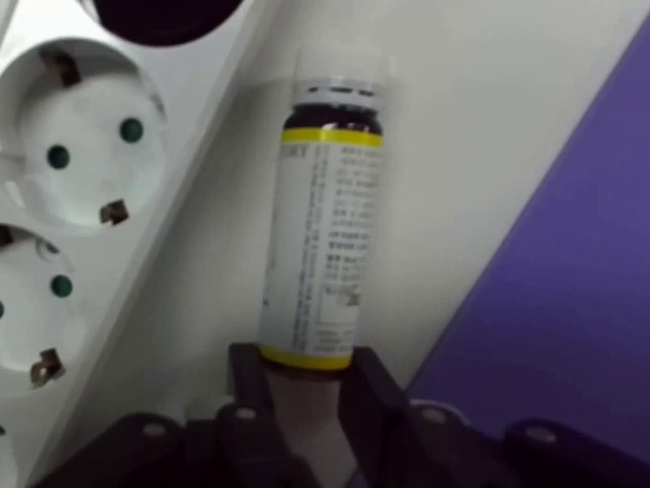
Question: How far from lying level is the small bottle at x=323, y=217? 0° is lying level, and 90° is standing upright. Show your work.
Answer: Ends: upper x=345, y=50; lower x=303, y=370
Axis, lower to upper (right, down, forward): x=0.12, y=-0.99, z=-0.02
Up: x=0.12, y=0.11, z=-0.99
Result: 4°

